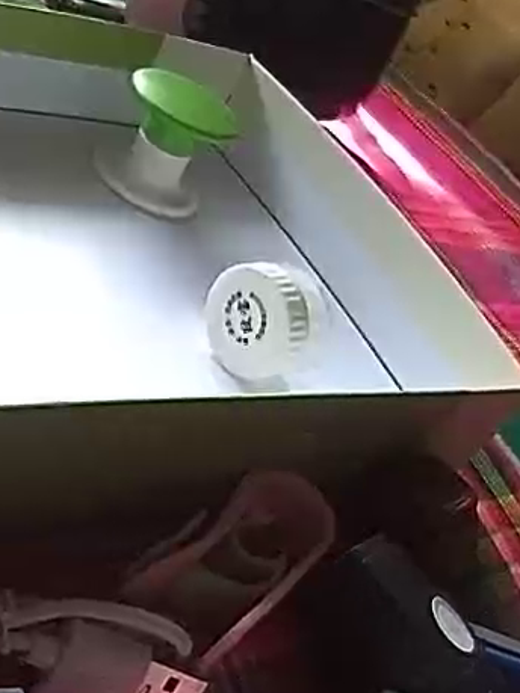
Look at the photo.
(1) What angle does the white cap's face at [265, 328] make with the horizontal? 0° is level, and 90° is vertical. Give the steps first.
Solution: Normal (right, down, forward): [-0.62, 0.02, -0.78]
Up: [0.51, -0.70, -0.51]
Result: 86 degrees
